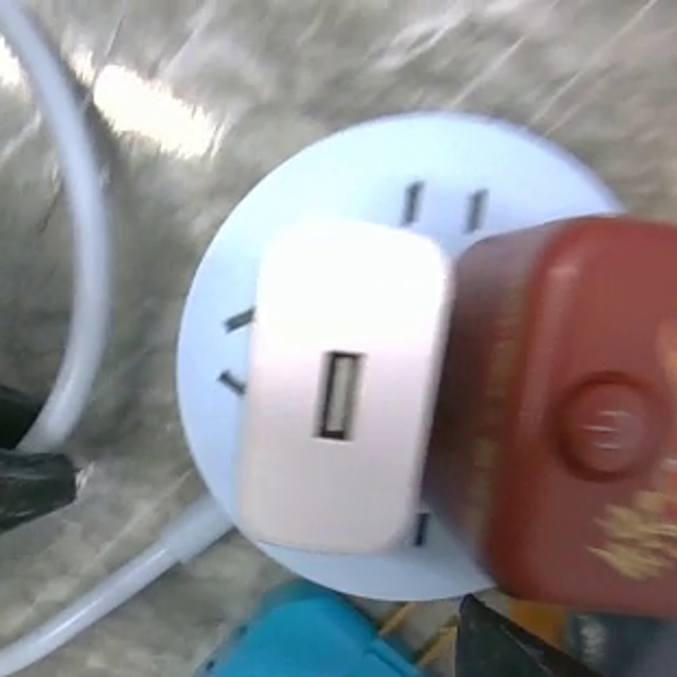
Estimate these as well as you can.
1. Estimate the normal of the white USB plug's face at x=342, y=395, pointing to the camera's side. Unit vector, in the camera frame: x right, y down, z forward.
x=0.09, y=0.05, z=-0.99
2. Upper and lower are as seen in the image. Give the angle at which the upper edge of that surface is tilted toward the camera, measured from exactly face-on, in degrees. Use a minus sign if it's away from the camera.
7
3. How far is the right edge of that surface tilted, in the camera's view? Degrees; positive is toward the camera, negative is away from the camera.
-5
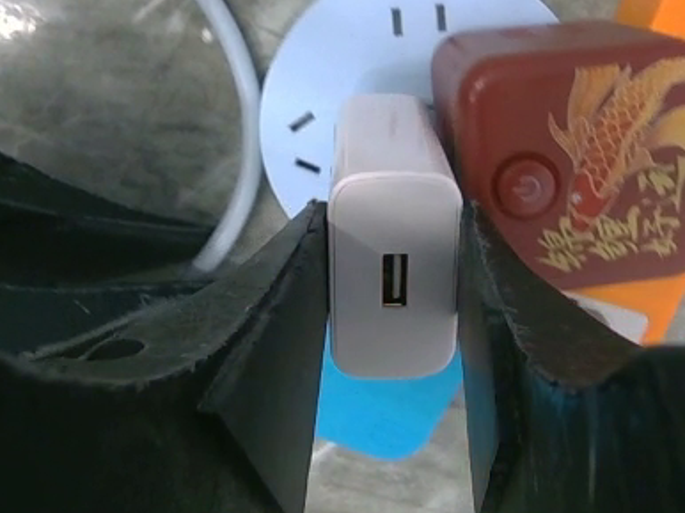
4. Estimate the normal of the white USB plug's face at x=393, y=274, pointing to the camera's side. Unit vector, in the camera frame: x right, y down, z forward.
x=0.00, y=0.41, z=-0.91
